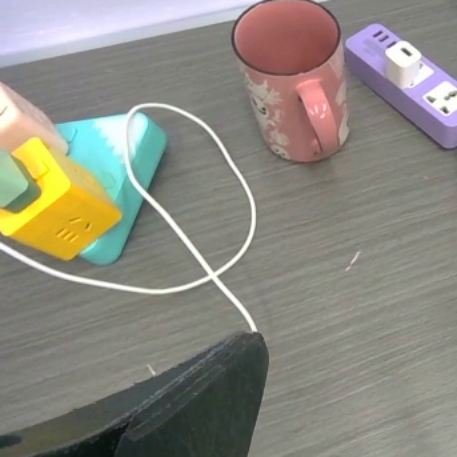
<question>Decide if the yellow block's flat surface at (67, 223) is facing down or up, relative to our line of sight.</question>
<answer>Down</answer>
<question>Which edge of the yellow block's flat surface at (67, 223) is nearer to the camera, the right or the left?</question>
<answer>Left</answer>
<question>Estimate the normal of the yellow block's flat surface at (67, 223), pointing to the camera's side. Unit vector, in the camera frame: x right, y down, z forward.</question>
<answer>[0.50, 0.65, -0.57]</answer>
